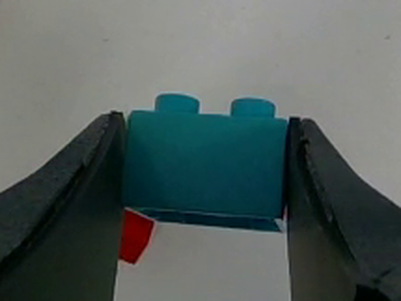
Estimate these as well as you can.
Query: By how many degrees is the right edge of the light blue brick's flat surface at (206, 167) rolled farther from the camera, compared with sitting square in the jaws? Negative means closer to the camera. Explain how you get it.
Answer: Normal (right, down, forward): (-0.12, -0.01, -0.99)
Line between the fingertips: (1.00, 0.02, -0.05)
Result: -4
